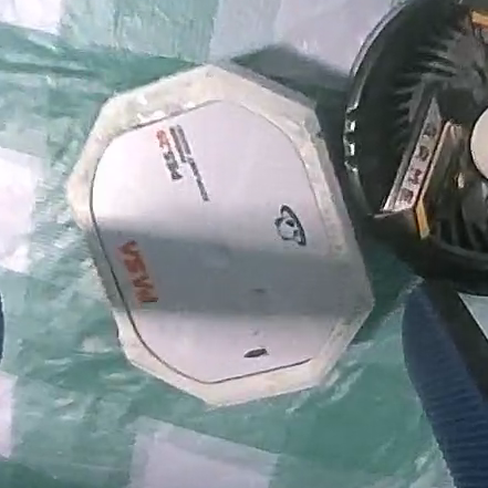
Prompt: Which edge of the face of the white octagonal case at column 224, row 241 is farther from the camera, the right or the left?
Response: left

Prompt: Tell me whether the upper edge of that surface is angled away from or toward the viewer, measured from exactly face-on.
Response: toward

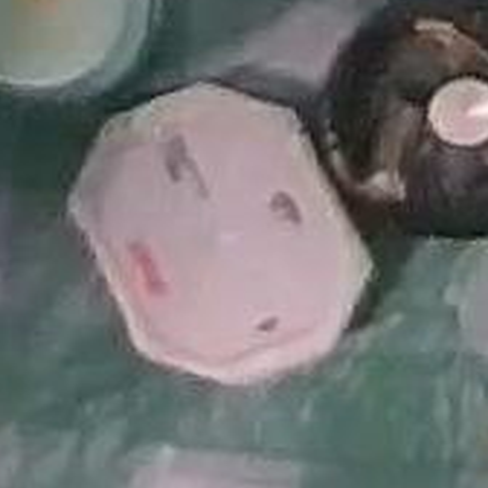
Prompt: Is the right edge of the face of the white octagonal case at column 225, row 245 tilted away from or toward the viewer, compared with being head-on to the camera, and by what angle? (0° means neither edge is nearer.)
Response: toward by 3°

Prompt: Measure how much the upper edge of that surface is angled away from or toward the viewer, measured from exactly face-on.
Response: toward by 7°

